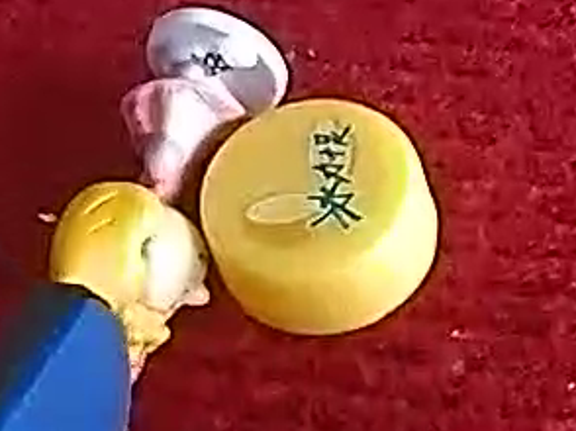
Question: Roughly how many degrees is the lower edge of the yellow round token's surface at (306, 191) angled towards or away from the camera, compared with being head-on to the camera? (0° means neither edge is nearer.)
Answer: 34° towards

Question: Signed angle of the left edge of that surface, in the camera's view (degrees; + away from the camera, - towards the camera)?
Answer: 15

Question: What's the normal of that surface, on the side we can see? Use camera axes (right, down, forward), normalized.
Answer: x=-0.23, y=-0.52, z=-0.82

